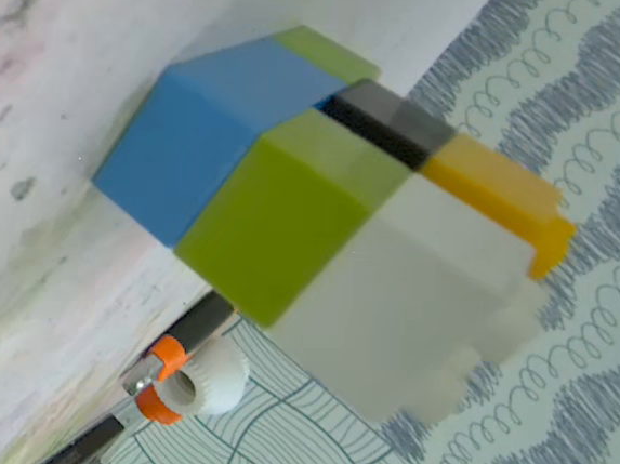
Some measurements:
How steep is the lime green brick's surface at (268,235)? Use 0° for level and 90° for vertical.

88°

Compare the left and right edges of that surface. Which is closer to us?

the right edge

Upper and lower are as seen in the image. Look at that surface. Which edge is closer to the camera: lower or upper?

the upper edge

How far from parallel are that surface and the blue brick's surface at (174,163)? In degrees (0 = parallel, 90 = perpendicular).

2°

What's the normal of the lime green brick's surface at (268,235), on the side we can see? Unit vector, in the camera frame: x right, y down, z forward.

x=-0.30, y=0.27, z=-0.91

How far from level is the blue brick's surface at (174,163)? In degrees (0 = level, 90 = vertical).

86°

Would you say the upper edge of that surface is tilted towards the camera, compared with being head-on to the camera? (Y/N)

Y

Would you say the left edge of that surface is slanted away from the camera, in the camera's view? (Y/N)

Y

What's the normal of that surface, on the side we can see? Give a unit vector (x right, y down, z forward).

x=-0.34, y=0.26, z=-0.90

